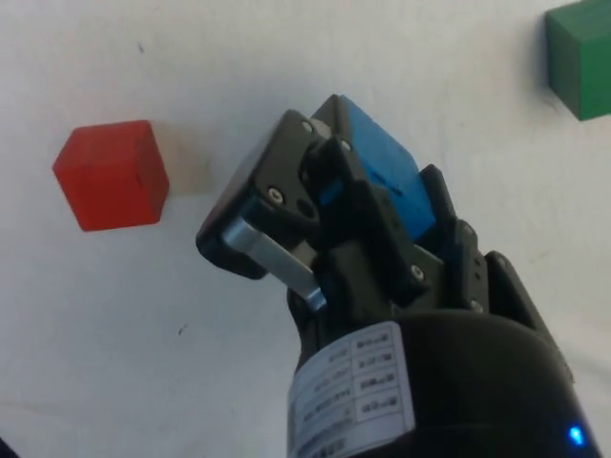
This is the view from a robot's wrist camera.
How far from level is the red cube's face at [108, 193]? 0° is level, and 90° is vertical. 2 degrees
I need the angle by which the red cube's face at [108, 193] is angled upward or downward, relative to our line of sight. 37 degrees down
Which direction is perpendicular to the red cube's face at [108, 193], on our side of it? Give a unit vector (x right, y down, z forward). [0.05, 0.64, -0.77]
